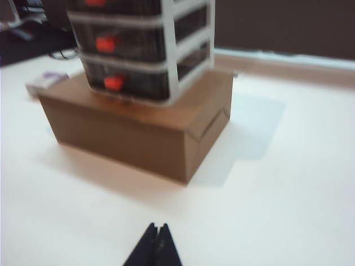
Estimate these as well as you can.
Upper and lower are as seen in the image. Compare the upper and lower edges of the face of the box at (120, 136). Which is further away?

the lower edge

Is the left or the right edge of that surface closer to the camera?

the right edge

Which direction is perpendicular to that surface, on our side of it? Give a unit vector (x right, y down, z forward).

(-0.47, 0.53, -0.70)

